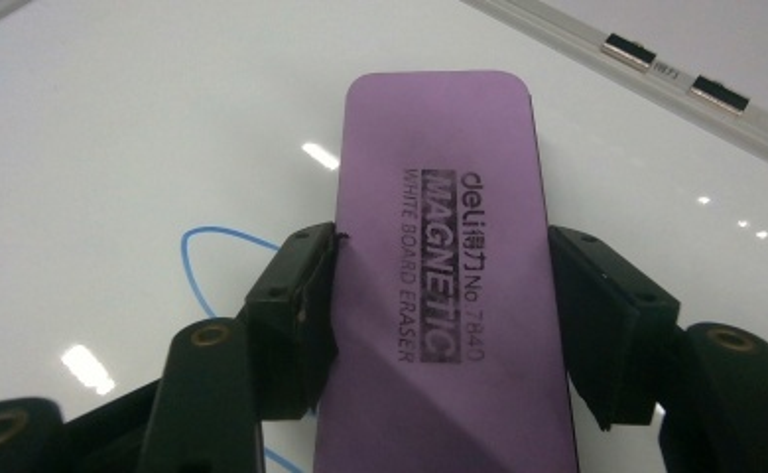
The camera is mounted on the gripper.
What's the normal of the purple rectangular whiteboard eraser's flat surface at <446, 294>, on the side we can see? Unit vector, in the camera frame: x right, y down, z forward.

[-0.09, -0.34, -0.94]

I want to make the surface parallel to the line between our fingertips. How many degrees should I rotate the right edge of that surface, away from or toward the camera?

Turn it 4 deg away from the camera

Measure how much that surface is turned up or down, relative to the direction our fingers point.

38 deg up

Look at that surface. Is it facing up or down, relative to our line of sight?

Up

